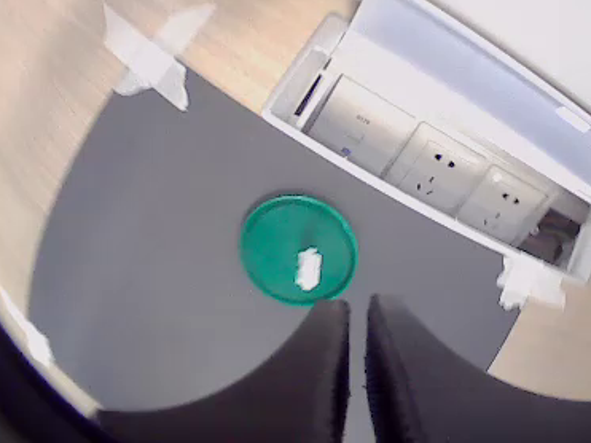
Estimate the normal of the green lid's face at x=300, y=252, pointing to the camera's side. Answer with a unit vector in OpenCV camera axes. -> x=0.11, y=-0.08, z=-0.99
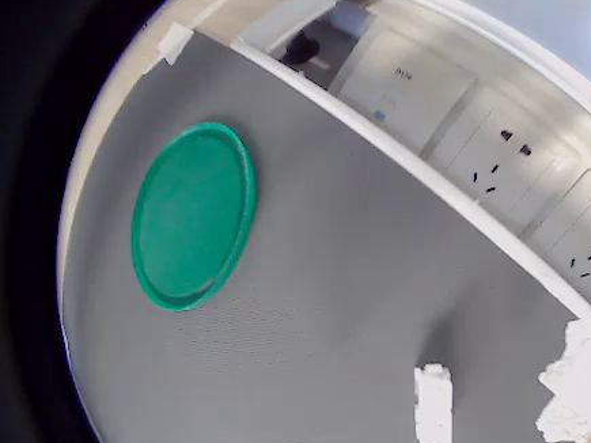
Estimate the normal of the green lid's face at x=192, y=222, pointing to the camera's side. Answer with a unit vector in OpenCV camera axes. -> x=-0.28, y=-0.22, z=-0.93
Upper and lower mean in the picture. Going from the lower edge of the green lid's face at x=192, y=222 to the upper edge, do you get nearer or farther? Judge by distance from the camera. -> farther
